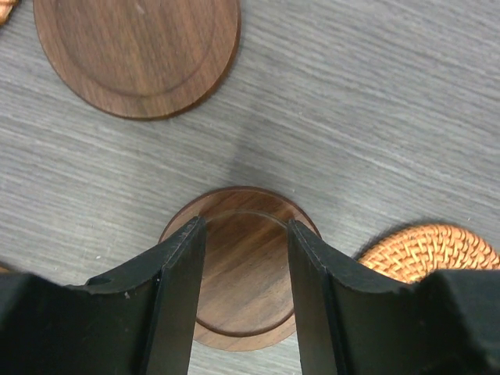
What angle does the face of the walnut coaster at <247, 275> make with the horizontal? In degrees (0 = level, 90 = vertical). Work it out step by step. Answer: Normal (right, down, forward): (0.04, 0.16, -0.99)
Up: (0.05, 0.17, -0.98)
Result: 1 degree
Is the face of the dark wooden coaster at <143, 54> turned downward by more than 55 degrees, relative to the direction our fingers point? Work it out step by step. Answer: Normal (right, down, forward): (0.05, 0.15, -0.99)
Fingers: (0.00, -0.77, 0.64)
Result: nope
